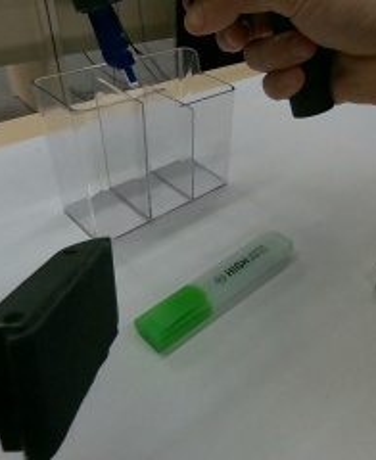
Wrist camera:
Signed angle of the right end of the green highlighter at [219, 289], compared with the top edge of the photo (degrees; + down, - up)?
-36
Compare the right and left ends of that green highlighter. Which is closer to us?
Left
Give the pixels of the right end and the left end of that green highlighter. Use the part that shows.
[288, 239] and [146, 343]
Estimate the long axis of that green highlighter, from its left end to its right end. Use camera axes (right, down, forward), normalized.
(0.75, -0.43, 0.50)
